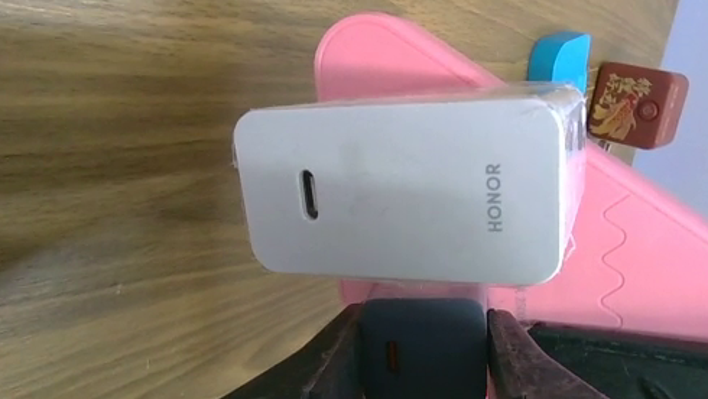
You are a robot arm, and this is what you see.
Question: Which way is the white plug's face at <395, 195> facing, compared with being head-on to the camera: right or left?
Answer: Left

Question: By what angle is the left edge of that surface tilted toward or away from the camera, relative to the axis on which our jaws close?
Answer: Away from the camera by 17 deg

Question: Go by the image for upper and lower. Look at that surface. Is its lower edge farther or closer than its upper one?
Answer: Farther

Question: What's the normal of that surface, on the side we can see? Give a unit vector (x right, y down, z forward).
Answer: [-0.44, 0.25, -0.86]

